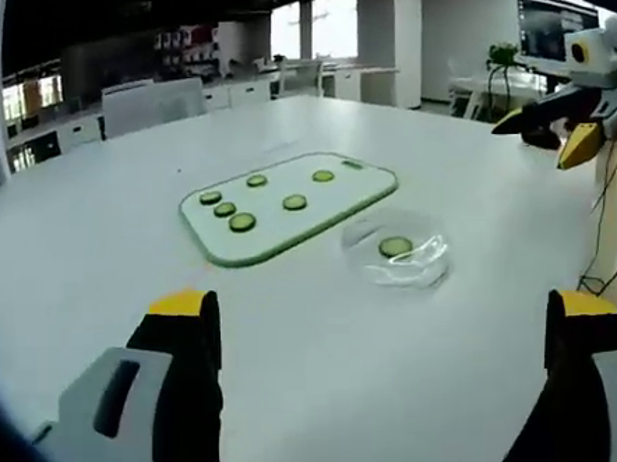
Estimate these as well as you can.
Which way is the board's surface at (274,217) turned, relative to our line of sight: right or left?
Left
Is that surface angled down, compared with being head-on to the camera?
No
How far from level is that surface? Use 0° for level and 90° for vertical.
1 deg
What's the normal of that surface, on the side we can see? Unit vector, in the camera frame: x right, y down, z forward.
x=-0.11, y=-0.83, z=-0.55
